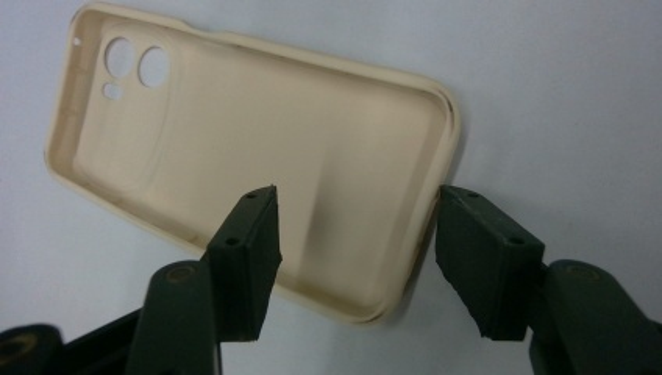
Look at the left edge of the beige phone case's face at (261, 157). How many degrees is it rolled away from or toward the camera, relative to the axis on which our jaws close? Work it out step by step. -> Normal (right, down, forward): (-0.32, 0.01, -0.95)
Line between the fingertips: (1.00, 0.00, 0.00)
Result: Away by 19°.
